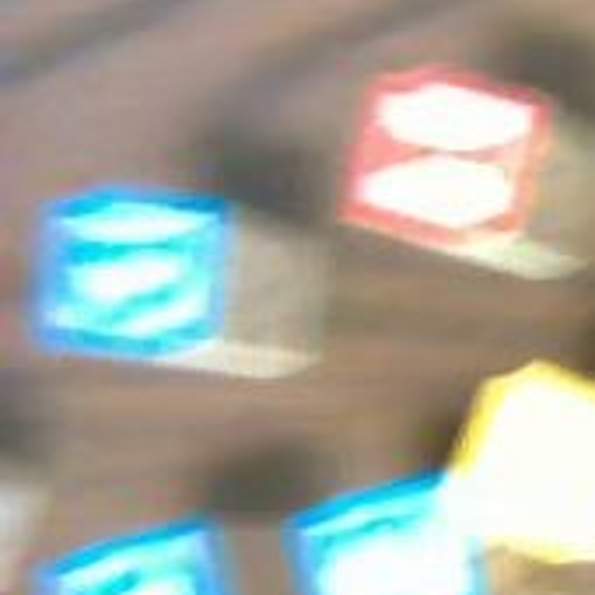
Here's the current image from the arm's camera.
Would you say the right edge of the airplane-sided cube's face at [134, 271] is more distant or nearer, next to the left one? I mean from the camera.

Nearer

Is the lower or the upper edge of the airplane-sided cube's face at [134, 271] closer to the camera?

Lower

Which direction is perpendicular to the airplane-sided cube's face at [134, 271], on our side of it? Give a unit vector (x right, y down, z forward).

(-0.59, -0.17, -0.79)

